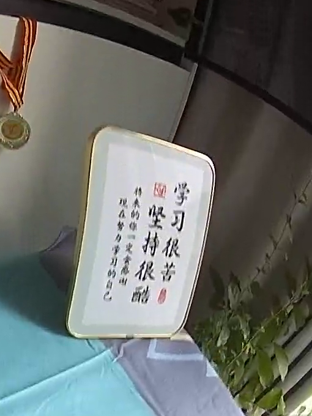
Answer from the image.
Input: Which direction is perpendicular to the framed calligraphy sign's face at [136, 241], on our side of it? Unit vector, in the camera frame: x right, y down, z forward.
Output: [0.61, 0.15, -0.78]
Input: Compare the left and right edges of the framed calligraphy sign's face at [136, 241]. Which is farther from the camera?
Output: Right.
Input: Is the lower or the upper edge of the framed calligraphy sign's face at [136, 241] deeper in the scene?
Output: Lower.
